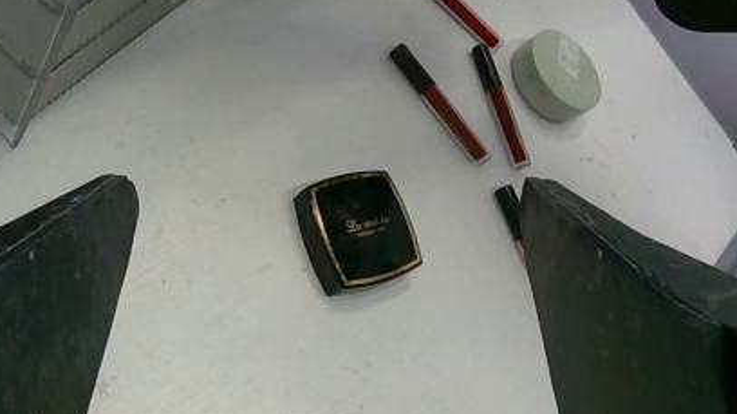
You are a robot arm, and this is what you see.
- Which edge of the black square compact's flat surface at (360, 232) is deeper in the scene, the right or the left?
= Right
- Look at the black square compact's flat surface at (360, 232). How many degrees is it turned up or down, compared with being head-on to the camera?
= 21° up
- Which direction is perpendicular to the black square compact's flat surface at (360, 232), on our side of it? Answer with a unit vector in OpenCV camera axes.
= [0.53, -0.34, -0.78]
